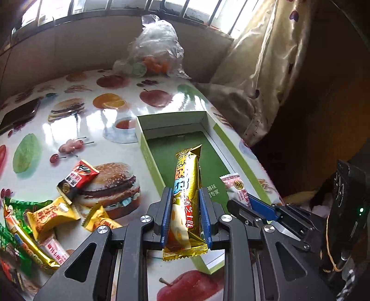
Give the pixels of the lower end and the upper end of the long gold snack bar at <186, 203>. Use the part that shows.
<184, 262> and <188, 144>
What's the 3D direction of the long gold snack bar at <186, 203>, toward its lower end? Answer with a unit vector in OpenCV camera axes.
[-0.03, 0.67, -0.74]
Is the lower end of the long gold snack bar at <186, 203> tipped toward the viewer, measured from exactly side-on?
Yes
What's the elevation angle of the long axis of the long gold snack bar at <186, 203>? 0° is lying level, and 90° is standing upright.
8 degrees
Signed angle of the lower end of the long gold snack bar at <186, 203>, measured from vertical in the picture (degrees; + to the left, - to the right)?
2
